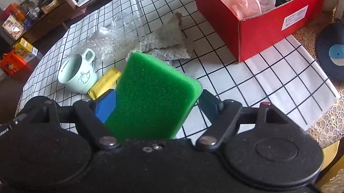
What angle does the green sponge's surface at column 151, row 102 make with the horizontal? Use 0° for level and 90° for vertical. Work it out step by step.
Normal (right, down, forward): [-0.29, 0.10, -0.95]
Up: [-0.30, -0.40, -0.87]
Result: 30 degrees

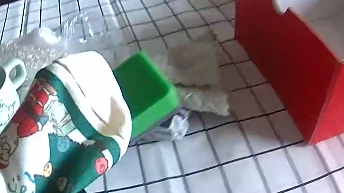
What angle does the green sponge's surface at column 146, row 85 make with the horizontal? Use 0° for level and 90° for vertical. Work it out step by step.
Normal (right, down, forward): [-0.41, -0.38, -0.83]
Up: [-0.03, -0.72, -0.70]
Result: 30 degrees

